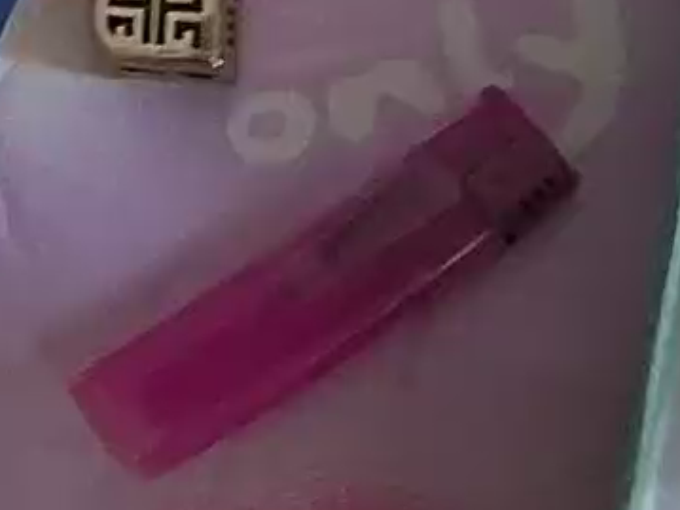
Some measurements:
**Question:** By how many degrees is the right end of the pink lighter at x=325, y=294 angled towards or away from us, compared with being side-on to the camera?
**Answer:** 8 deg towards us

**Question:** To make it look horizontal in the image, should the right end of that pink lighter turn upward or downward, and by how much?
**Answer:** turn it 34 deg downward

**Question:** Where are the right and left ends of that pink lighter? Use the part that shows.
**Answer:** x=543, y=132 and x=96, y=436

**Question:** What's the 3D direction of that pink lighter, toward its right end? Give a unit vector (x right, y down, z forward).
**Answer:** x=0.79, y=-0.61, z=-0.10

